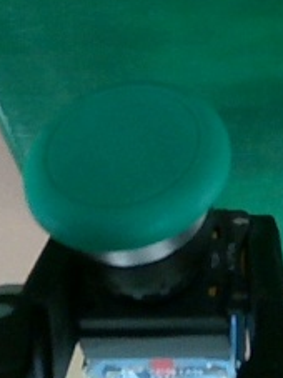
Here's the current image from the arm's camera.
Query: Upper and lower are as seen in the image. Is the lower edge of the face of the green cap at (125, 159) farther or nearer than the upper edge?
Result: nearer
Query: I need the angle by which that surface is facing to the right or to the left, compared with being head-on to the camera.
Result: 12 degrees left
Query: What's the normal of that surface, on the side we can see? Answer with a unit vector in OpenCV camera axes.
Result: (-0.15, -0.59, -0.79)
